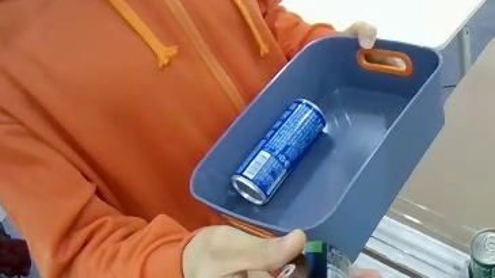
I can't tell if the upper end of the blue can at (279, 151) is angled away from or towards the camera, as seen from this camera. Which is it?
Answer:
away
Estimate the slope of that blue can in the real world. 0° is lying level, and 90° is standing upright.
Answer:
2°
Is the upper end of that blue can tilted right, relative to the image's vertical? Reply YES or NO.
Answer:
YES
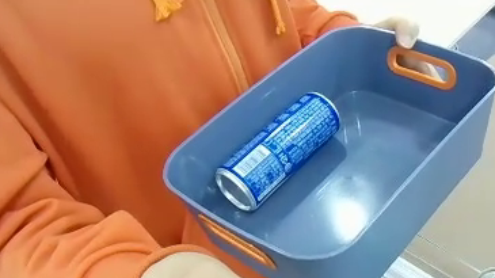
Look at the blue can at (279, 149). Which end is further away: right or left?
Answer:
right
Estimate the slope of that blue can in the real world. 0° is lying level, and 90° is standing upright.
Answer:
2°
